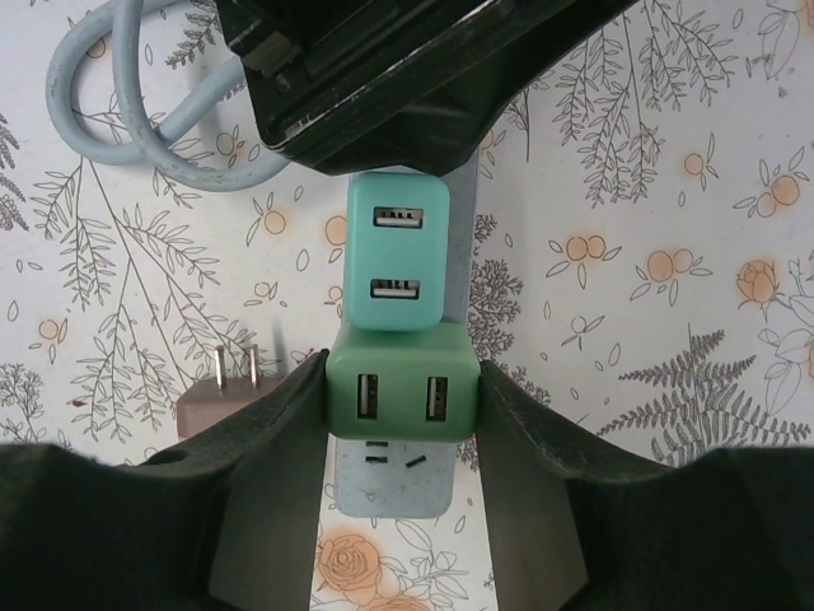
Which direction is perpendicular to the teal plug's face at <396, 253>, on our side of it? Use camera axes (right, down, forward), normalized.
x=0.07, y=0.10, z=-0.99
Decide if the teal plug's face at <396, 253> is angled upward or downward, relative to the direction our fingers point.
up
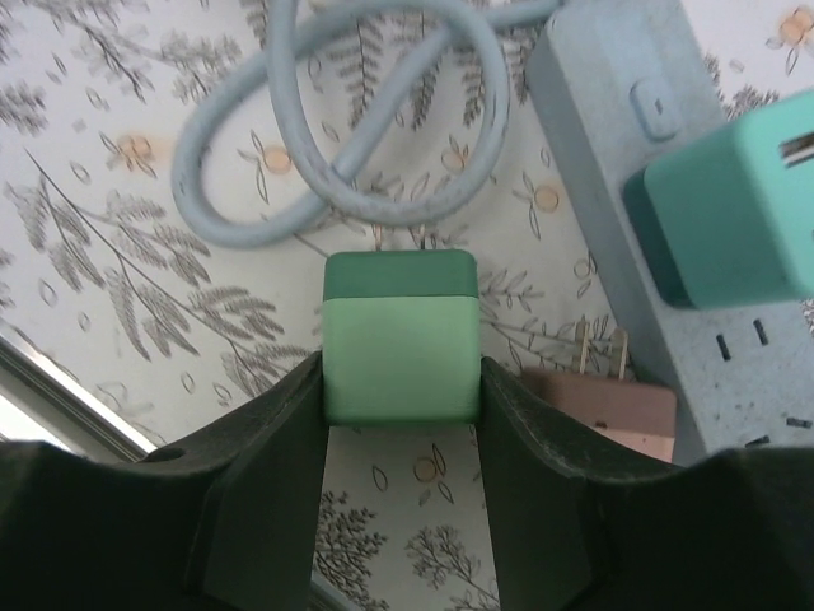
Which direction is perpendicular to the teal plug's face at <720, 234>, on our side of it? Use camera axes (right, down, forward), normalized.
x=-0.92, y=0.36, z=-0.13
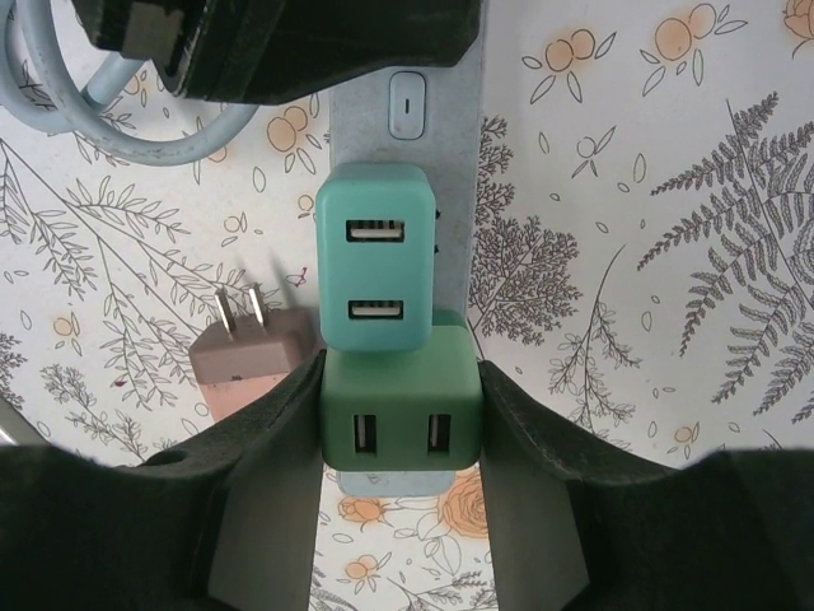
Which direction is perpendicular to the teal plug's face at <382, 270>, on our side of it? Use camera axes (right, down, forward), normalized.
x=0.06, y=0.37, z=-0.93
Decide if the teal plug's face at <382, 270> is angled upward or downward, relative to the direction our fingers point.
up
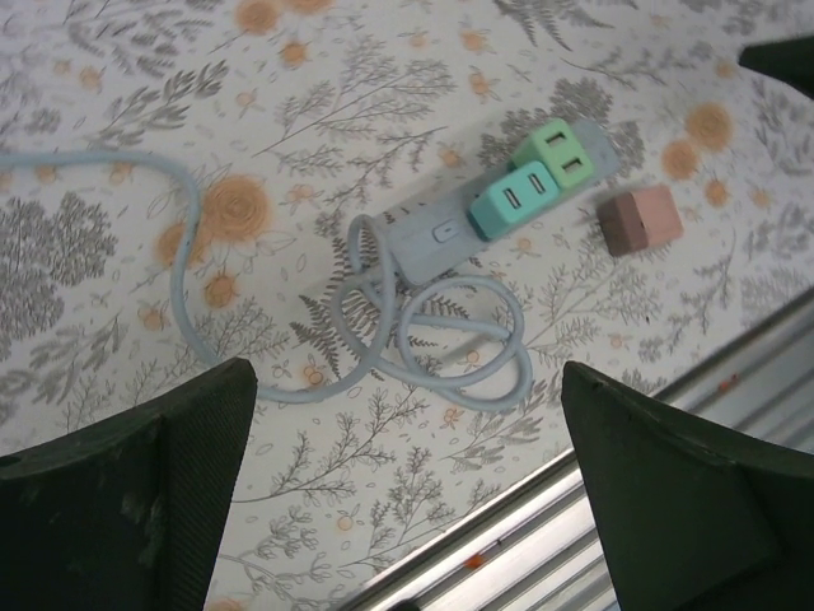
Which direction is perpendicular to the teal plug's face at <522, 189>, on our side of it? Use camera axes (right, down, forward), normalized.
x=0.16, y=-0.08, z=-0.98
